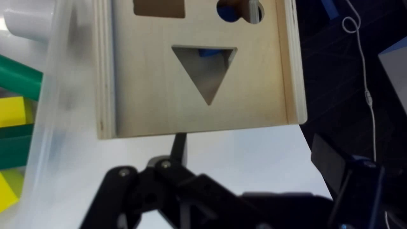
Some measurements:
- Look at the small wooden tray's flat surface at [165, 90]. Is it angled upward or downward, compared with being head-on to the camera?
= Up
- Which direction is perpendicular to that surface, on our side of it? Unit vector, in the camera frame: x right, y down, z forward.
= [0.27, -0.12, -0.95]
